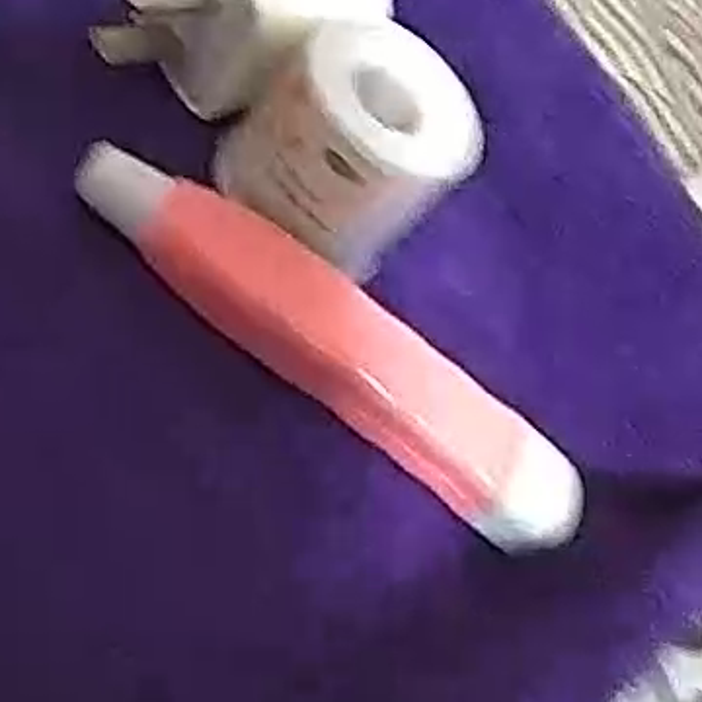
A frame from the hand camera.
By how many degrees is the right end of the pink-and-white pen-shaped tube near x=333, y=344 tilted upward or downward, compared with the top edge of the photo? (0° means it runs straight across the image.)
38° down
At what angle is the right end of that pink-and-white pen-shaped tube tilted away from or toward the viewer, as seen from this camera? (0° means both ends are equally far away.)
13° away
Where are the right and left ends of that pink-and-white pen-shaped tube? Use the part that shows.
x=569, y=539 and x=82, y=163
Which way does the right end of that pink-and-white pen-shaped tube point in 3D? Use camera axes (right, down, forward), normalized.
[0.79, 0.57, 0.23]
